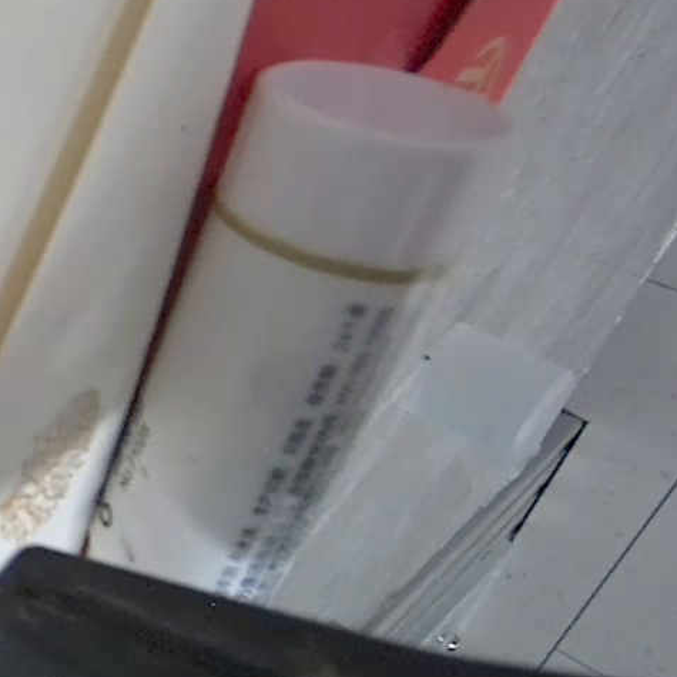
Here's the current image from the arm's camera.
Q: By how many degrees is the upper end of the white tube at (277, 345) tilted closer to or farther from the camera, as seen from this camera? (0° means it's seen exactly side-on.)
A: Closer by 32°.
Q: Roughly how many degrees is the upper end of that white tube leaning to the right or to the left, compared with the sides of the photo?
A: Right by 25°.
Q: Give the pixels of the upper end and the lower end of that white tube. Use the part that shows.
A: (406, 73) and (160, 594)
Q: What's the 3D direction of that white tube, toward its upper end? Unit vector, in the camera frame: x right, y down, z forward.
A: [0.36, -0.80, -0.48]
